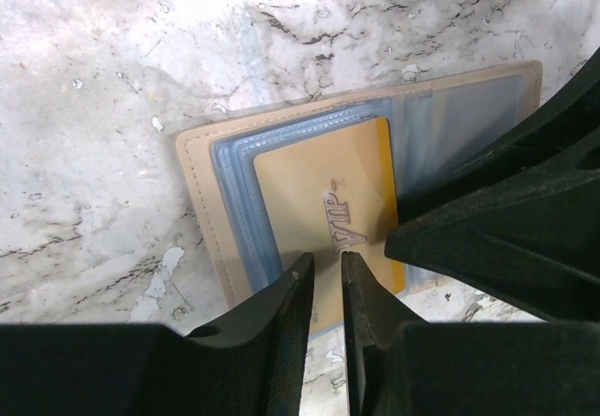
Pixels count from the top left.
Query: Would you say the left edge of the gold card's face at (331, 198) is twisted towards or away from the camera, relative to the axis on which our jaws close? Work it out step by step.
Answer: Normal (right, down, forward): x=0.27, y=0.27, z=-0.92
Line between the fingertips: x=0.99, y=0.00, z=-0.11
Result: towards
